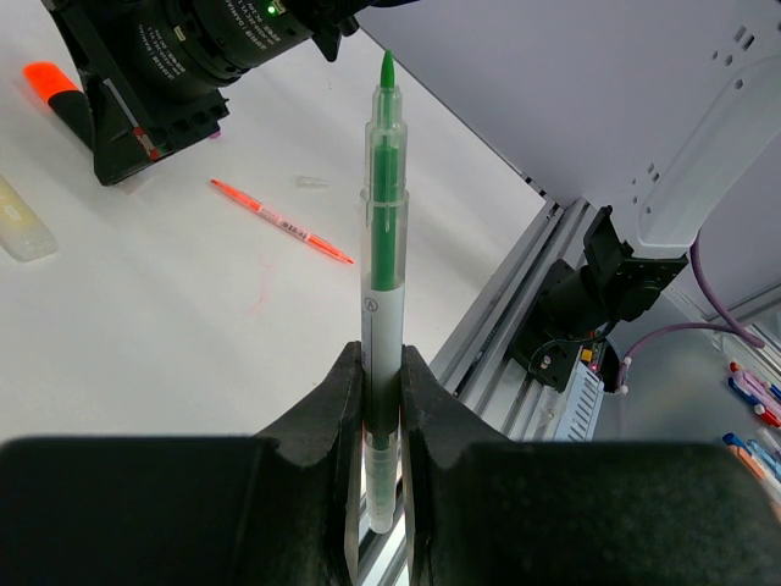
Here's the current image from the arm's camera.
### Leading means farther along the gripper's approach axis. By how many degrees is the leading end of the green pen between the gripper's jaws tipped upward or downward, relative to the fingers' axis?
Up by 66 deg.

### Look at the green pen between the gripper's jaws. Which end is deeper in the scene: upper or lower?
Lower.

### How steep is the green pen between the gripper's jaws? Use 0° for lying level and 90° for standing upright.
52 deg.

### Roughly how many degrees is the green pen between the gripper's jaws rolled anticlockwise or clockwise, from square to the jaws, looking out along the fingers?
Clockwise by 1 deg.

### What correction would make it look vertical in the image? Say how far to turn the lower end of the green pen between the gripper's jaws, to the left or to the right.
Turn it right by 1 deg.

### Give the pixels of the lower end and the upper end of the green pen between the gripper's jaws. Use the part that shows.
x=380, y=532 and x=388, y=51

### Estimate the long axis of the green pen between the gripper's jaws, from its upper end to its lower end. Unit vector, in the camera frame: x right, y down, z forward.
x=-0.02, y=0.91, z=0.42

